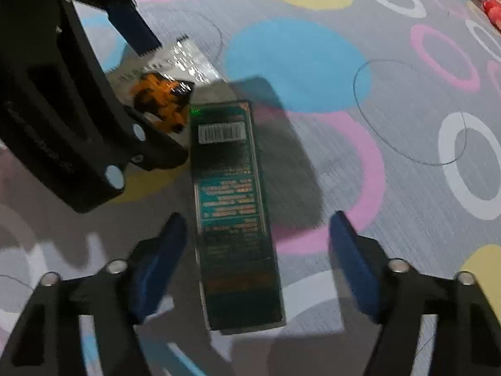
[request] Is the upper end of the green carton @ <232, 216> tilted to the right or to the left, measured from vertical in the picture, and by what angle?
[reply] 6° to the left.
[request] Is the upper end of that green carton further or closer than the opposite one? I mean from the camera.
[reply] Further.
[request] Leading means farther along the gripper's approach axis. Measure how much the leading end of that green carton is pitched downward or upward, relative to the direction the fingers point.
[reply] 53° upward.
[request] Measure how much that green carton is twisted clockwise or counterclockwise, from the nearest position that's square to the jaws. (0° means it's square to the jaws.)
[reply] 9° counterclockwise.
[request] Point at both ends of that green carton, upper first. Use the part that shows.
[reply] <222, 98> and <248, 332>
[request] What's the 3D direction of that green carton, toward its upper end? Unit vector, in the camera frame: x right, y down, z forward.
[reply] x=-0.12, y=-0.96, z=0.24
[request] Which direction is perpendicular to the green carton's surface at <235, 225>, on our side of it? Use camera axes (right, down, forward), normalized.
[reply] x=0.02, y=-0.25, z=-0.97
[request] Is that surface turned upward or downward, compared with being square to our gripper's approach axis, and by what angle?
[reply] 37° upward.
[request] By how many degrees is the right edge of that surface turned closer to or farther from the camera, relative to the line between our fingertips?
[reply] 3° farther from the camera.
